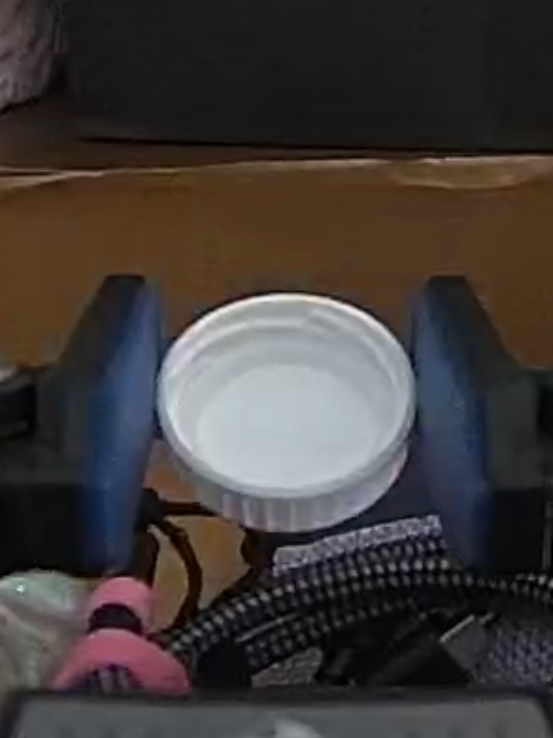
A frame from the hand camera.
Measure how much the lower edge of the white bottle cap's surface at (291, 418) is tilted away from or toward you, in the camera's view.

27° toward

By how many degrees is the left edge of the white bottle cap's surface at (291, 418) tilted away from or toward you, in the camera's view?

1° toward

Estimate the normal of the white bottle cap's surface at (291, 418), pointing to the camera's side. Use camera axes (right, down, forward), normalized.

x=0.00, y=-0.48, z=-0.88

